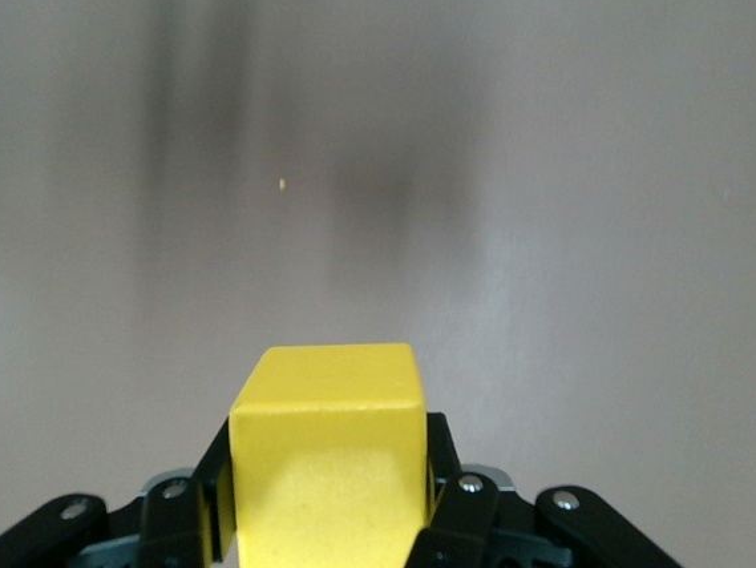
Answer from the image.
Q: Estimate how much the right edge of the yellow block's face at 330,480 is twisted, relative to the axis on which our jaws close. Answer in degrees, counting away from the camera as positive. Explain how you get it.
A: Normal (right, down, forward): x=0.04, y=0.14, z=-0.99
Line between the fingertips: x=1.00, y=-0.01, z=0.02
Result: 1
